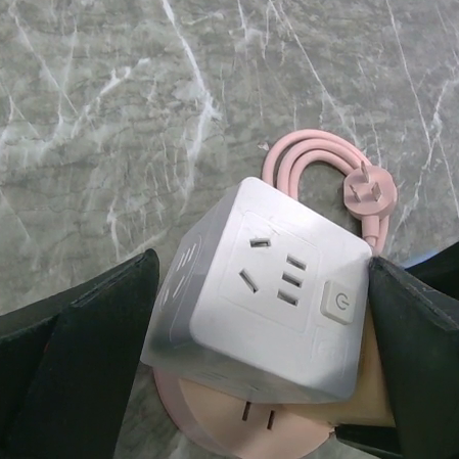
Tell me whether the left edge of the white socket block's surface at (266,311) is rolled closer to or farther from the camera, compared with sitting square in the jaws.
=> Closer.
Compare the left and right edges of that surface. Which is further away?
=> Right.
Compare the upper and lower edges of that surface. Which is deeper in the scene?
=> Upper.
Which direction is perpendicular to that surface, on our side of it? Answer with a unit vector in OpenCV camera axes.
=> (0.39, -0.36, -0.85)
